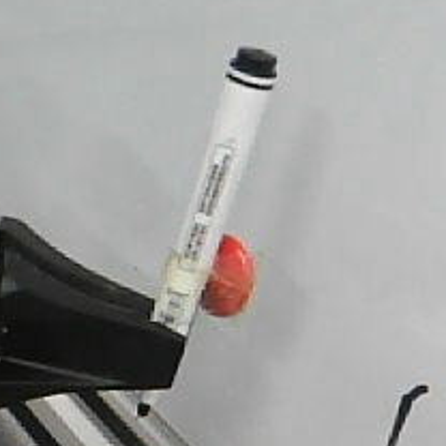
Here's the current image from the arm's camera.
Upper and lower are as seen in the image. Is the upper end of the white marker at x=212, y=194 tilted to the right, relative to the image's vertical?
Yes.
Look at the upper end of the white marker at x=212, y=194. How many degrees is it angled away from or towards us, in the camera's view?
Towards by 22°.
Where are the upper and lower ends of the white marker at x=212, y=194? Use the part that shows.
x=258, y=48 and x=169, y=331
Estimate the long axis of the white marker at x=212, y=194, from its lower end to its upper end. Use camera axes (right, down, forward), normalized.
[0.28, -0.88, -0.39]
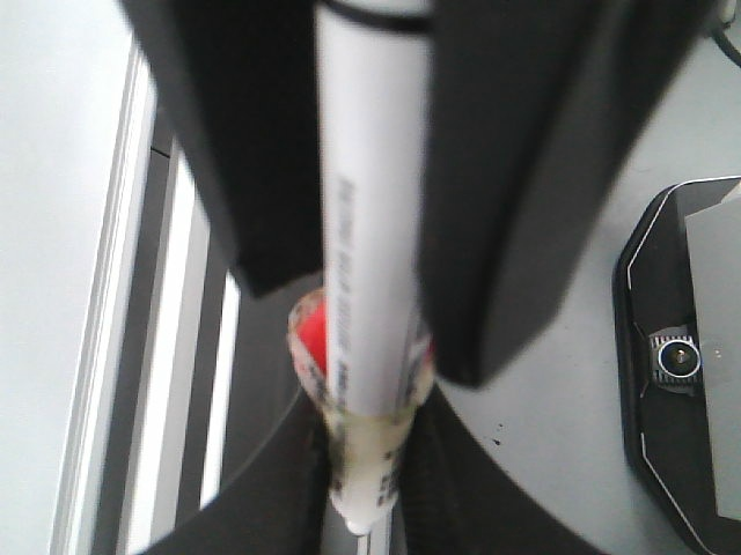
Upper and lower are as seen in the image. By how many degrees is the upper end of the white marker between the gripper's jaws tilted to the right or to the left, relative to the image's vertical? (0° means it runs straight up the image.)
Left by 1°.
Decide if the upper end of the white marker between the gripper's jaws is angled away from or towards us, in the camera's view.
Towards.
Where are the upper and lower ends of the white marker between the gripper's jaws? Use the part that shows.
x=368, y=0 and x=374, y=533
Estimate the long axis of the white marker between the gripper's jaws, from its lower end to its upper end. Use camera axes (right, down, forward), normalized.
[-0.01, -0.68, -0.74]
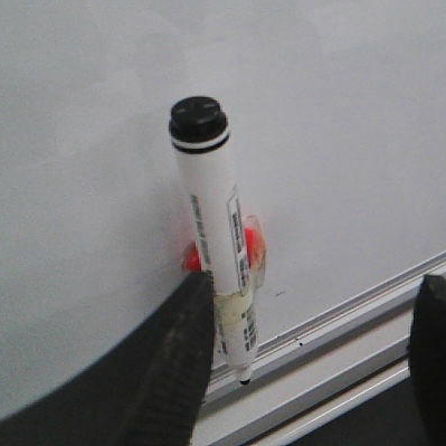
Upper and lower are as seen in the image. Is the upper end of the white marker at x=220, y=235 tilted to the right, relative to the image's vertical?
No.
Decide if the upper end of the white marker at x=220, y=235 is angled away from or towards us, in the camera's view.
Towards.
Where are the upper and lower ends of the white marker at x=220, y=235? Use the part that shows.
x=192, y=97 and x=249, y=382
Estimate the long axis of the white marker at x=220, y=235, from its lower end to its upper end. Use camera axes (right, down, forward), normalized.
[-0.14, -0.71, -0.69]
